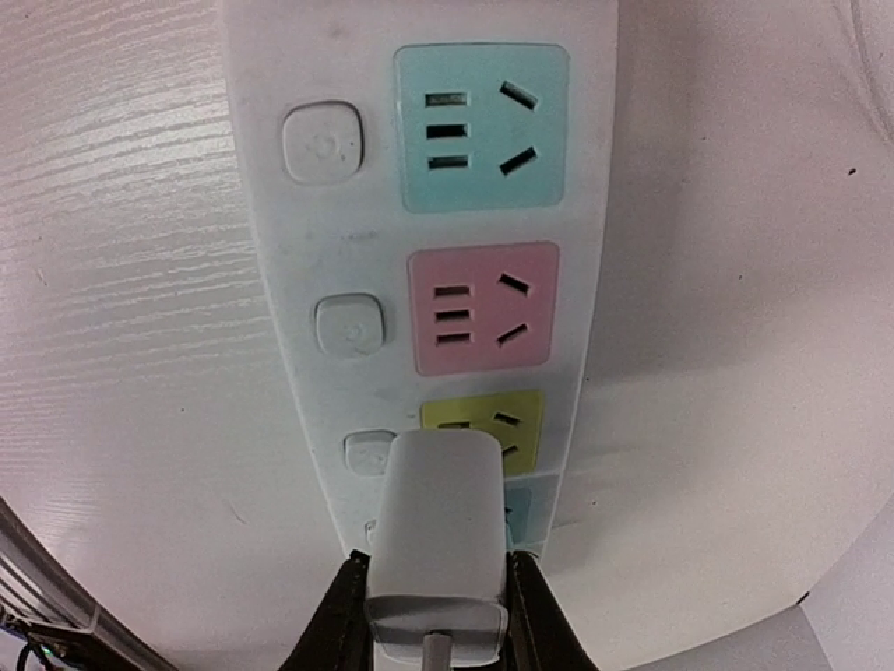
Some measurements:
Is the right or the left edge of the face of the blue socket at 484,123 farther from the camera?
the right edge

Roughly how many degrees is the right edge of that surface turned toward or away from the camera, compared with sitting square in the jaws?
away from the camera by 6°

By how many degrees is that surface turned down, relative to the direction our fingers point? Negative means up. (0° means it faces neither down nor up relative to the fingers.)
7

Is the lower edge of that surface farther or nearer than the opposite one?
farther

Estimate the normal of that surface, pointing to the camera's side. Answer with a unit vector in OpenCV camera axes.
(0.14, 0.54, -0.83)

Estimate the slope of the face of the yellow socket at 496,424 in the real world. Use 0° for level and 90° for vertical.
1°

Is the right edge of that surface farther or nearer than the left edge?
farther

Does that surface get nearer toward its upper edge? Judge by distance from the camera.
yes

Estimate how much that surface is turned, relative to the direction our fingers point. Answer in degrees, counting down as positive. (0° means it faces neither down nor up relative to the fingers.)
6

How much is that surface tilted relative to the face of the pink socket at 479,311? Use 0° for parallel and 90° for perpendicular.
1°

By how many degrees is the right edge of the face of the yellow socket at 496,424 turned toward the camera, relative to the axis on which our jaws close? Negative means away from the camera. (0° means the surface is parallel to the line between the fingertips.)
-7

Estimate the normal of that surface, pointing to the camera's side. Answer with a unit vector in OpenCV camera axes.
(0.15, 0.52, -0.84)

